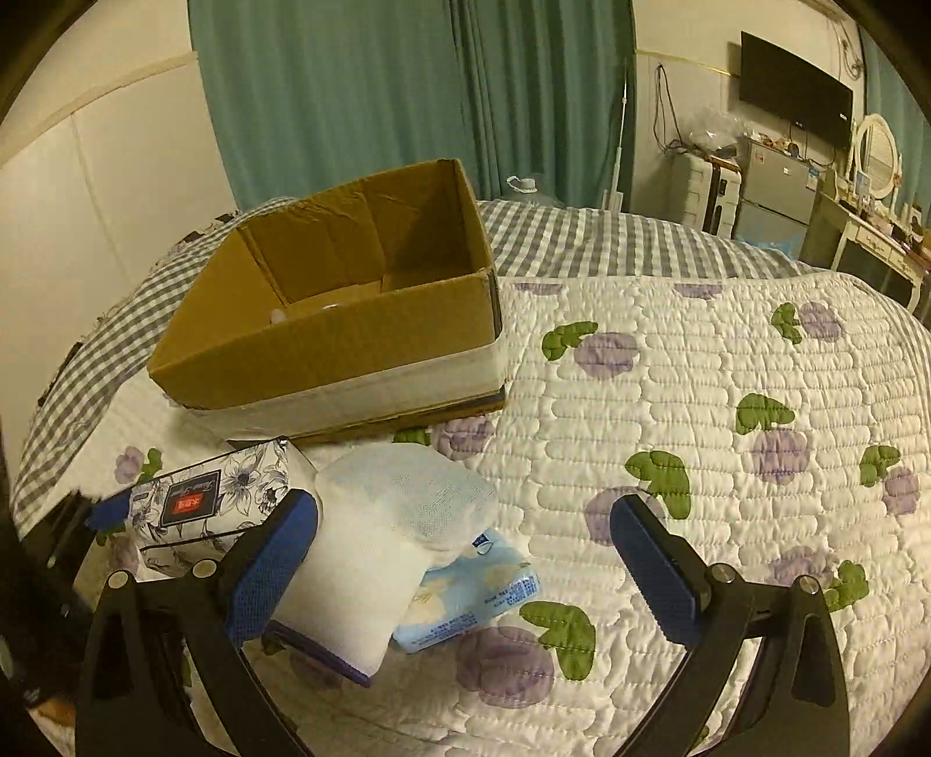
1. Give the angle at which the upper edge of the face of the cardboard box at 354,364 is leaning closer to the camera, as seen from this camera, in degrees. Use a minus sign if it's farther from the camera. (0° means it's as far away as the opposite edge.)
46
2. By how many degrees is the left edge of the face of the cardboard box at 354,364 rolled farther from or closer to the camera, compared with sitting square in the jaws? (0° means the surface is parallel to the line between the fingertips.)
9 degrees closer to the camera
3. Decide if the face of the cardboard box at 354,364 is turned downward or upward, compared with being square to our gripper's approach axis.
downward
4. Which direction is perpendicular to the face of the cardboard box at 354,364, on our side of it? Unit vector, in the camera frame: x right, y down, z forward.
[0.15, 0.75, -0.64]
